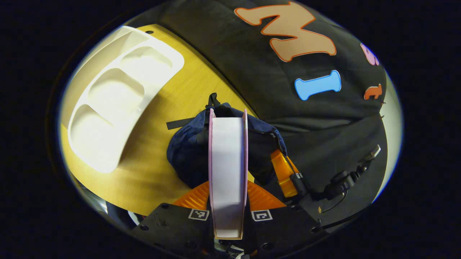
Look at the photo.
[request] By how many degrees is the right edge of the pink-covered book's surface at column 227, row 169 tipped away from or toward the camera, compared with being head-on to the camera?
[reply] 2° toward the camera
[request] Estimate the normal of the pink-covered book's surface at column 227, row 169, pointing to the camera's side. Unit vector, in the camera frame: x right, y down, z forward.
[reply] x=0.00, y=-0.25, z=-0.97
